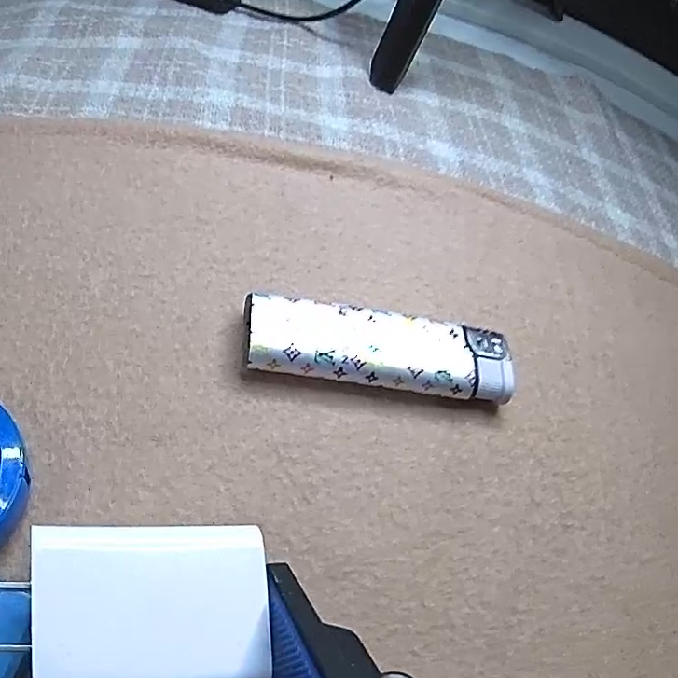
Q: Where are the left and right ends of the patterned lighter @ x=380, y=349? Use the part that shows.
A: x=241, y=326 and x=516, y=378
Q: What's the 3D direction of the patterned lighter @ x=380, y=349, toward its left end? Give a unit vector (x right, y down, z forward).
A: x=-0.97, y=-0.15, z=-0.20
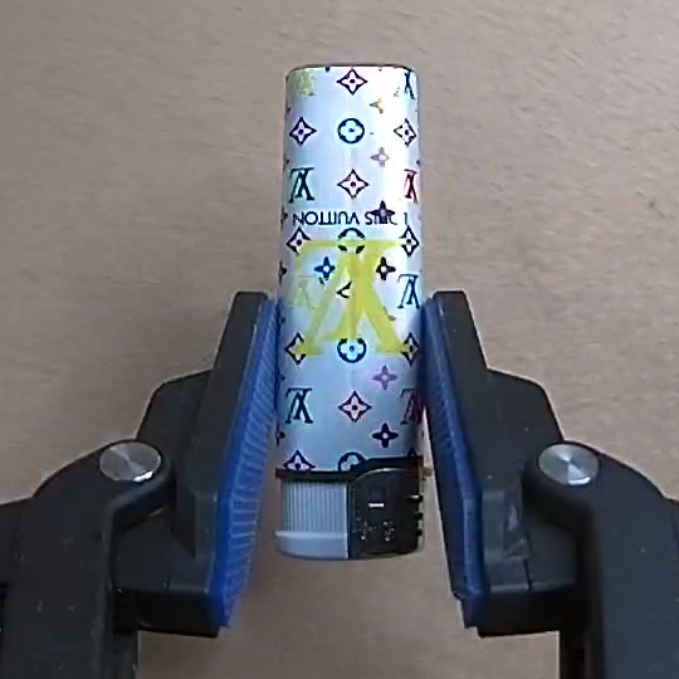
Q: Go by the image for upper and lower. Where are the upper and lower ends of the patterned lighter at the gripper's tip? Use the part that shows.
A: x=354, y=63 and x=349, y=562
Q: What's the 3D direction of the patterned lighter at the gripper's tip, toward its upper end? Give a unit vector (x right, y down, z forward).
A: x=0.01, y=-1.00, z=0.10
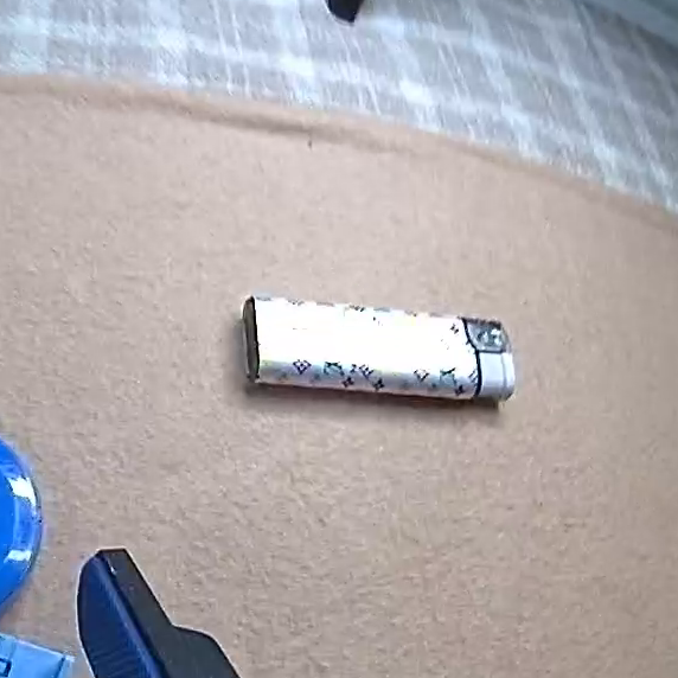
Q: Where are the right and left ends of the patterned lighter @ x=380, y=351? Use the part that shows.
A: x=516, y=366 and x=242, y=338
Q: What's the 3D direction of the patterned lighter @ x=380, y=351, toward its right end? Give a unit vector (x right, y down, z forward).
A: x=0.93, y=0.08, z=0.36
